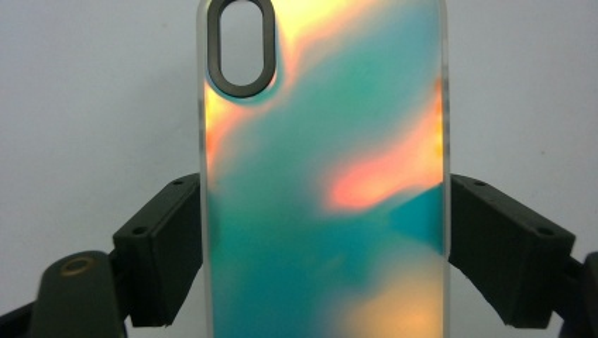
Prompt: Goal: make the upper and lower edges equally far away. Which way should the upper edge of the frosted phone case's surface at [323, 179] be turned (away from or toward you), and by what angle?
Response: Turn it away from me by 6°

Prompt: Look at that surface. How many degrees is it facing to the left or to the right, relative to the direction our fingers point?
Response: To the right by 2°

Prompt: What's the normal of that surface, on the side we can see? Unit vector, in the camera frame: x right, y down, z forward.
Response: x=0.03, y=0.08, z=-1.00

